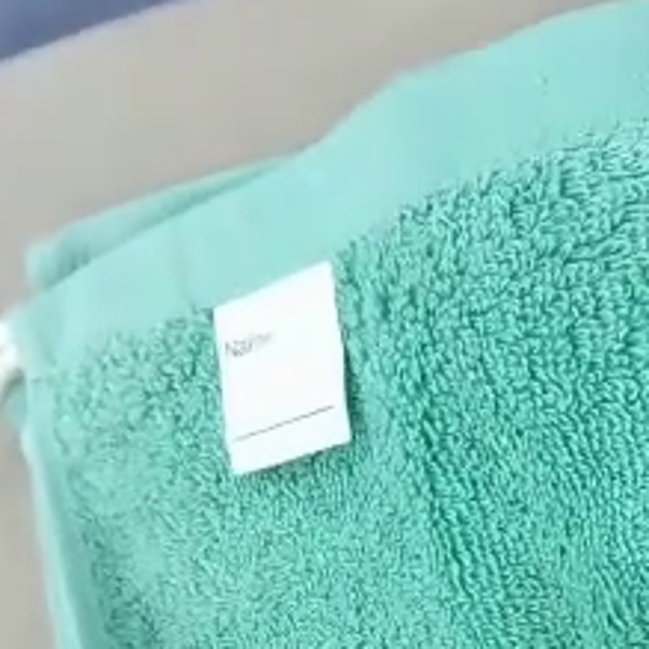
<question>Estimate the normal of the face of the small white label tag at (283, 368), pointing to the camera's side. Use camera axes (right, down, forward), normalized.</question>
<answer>(-0.62, -0.16, -0.76)</answer>
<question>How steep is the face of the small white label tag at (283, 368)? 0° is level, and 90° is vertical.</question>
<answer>13°.</answer>
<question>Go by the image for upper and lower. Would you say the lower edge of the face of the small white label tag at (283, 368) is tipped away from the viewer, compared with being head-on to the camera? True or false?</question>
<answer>False.</answer>
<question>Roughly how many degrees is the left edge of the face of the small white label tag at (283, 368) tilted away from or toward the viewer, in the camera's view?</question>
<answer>Away by 41°.</answer>
